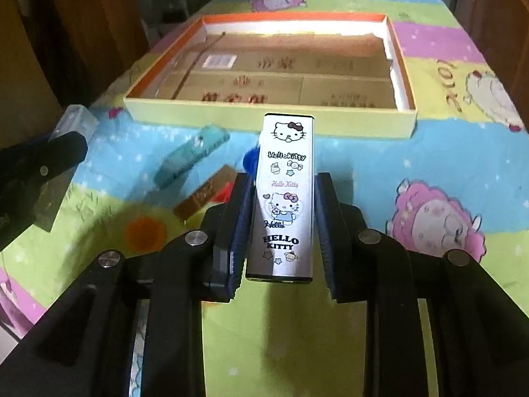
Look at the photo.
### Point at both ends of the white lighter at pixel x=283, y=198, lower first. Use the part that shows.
x=277, y=281 and x=288, y=114

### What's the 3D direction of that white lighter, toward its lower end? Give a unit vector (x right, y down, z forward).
[-0.09, 0.93, -0.36]

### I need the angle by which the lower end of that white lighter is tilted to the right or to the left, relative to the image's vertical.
4 degrees to the left

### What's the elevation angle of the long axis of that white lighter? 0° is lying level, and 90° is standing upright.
11 degrees

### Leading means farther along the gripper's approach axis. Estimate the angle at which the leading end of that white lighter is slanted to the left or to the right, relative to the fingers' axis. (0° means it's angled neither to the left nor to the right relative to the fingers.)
4 degrees to the right

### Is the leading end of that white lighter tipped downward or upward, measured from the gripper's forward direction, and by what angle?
36 degrees upward

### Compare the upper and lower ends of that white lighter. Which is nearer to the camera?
the lower end

